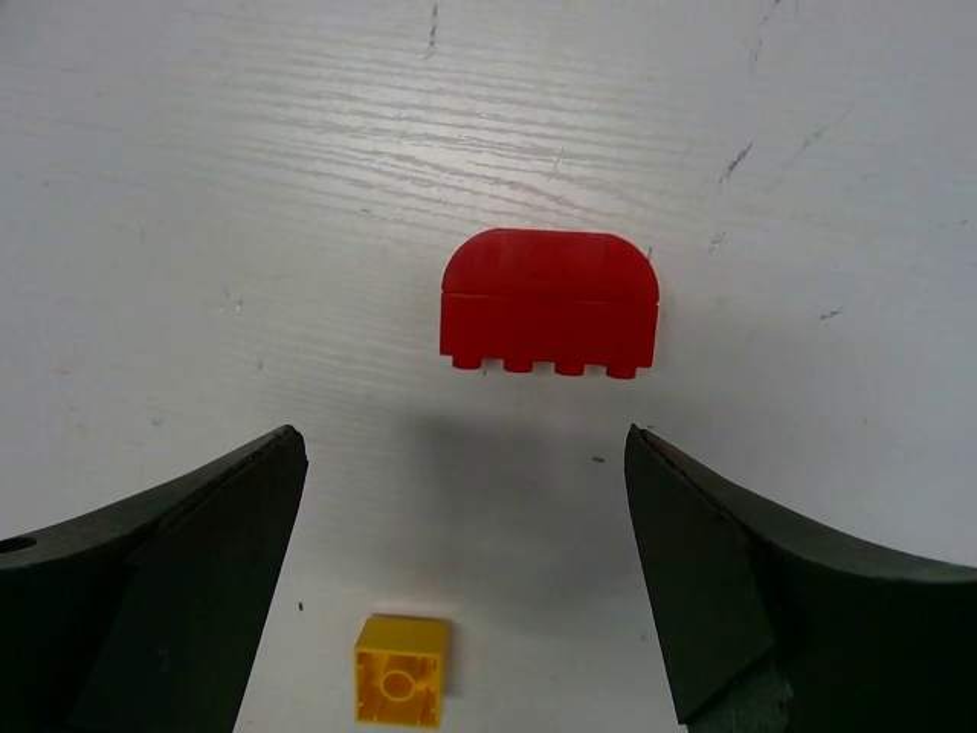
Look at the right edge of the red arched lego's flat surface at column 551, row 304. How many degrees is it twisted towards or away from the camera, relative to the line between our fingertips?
3 degrees towards the camera

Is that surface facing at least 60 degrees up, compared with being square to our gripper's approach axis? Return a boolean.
False

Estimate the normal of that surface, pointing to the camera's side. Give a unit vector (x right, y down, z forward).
x=-0.06, y=0.22, z=-0.97

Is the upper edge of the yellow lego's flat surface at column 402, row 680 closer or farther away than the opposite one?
Closer

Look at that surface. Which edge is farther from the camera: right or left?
The left edge

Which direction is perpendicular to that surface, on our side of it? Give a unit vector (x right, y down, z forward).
x=-0.18, y=0.16, z=-0.97

